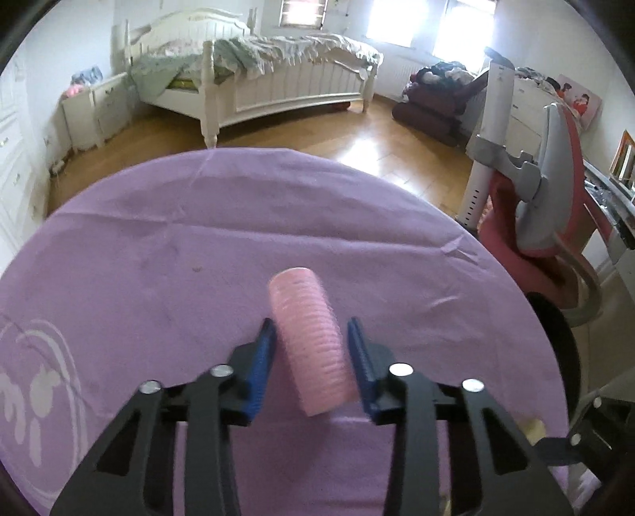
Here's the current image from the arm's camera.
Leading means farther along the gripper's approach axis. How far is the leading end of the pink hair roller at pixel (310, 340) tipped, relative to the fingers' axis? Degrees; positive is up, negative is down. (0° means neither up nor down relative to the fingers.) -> 41
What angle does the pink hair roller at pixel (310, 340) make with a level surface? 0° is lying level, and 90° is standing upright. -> 1 degree.
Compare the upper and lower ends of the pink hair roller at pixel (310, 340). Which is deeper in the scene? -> The upper end.
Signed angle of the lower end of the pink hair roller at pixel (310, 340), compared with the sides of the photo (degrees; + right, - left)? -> 19
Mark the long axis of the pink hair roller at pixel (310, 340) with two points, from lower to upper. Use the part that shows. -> (334, 409) and (287, 269)
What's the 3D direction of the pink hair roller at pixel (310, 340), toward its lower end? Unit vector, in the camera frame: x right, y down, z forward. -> [0.32, 0.79, -0.53]
